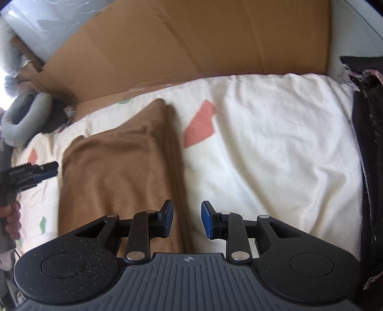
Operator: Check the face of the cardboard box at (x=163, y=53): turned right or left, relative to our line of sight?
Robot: Left.
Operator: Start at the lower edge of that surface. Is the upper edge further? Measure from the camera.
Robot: No.
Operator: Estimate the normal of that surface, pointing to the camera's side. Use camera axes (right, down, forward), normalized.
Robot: x=-0.31, y=0.85, z=-0.43
